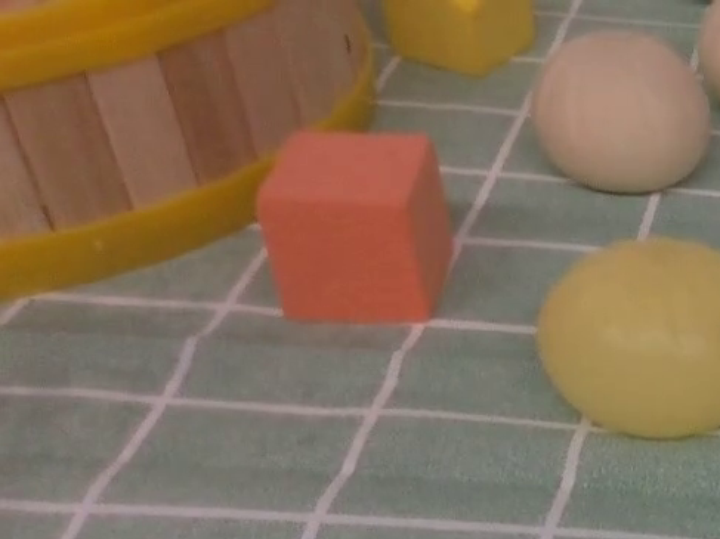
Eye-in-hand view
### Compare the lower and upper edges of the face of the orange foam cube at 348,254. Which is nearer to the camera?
Upper.

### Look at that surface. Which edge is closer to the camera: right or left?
Right.

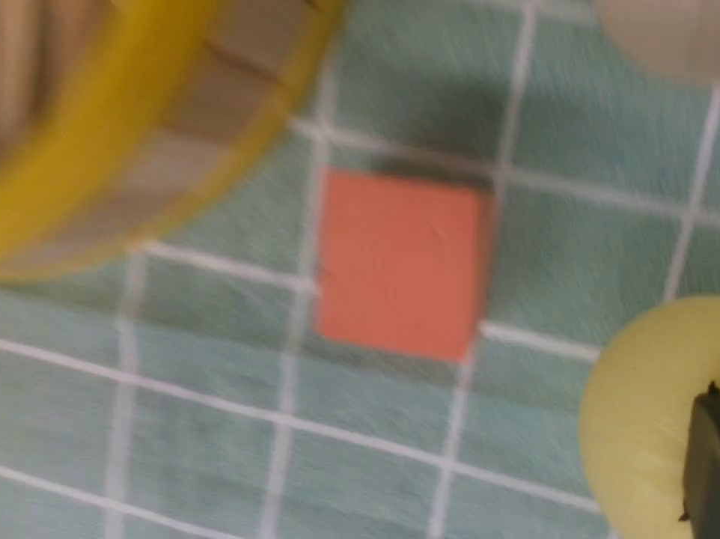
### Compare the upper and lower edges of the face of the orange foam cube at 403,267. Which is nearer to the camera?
Upper.

